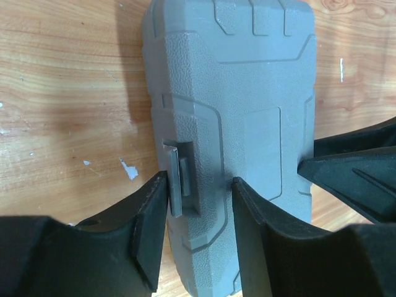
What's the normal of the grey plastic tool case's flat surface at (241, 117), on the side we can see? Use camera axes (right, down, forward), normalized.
(0.51, 0.17, -0.85)
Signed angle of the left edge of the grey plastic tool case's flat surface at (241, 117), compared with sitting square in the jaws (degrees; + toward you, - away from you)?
32
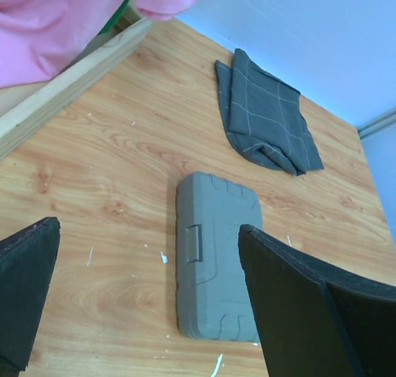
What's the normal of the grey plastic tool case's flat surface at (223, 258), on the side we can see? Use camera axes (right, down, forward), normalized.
(0.61, -0.38, -0.69)
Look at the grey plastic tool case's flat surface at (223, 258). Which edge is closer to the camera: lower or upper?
lower
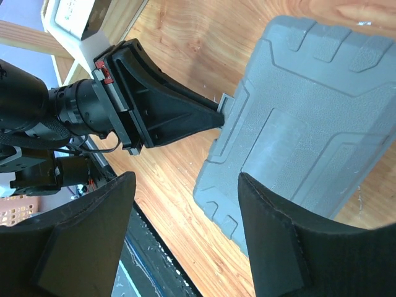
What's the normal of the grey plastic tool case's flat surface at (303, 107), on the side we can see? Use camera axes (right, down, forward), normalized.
(-0.67, 0.08, -0.74)
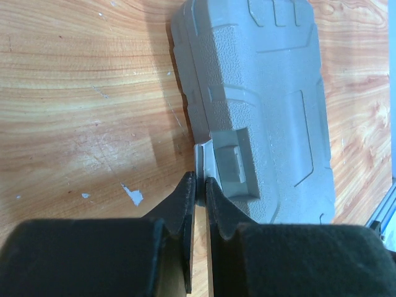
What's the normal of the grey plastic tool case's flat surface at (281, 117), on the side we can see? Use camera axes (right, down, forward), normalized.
(0.61, 0.01, -0.79)
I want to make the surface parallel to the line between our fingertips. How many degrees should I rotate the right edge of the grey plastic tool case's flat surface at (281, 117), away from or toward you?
turn it toward me by 39°
